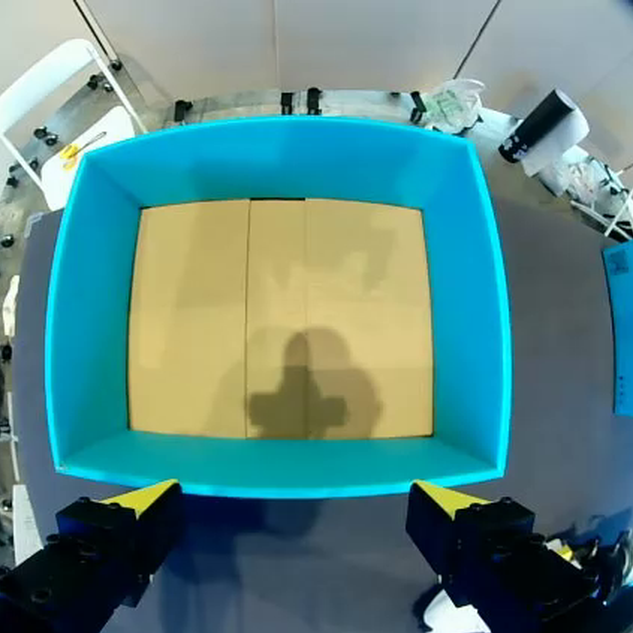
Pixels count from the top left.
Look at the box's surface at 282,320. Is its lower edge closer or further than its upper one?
closer

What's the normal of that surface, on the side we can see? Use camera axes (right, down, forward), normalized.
(0.06, -0.16, -0.99)

